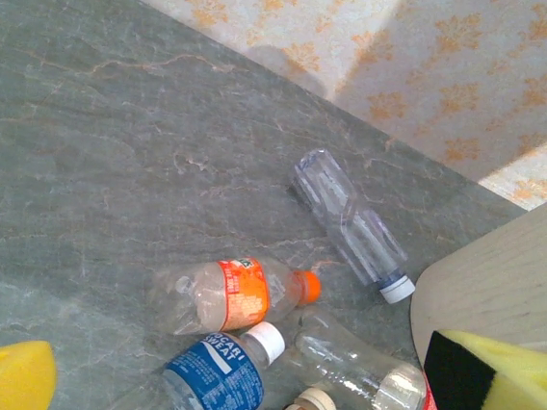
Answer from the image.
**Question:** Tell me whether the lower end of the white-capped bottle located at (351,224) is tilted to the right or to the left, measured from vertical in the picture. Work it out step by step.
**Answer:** Ends: lower (404,298); upper (303,156)
Result: To the right

